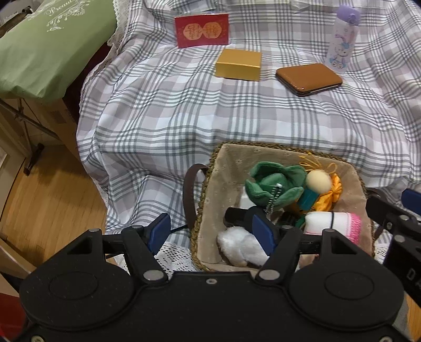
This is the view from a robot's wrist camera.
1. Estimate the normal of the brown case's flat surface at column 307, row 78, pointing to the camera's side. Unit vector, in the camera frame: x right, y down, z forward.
x=-0.05, y=-0.48, z=-0.88
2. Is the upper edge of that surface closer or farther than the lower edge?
farther
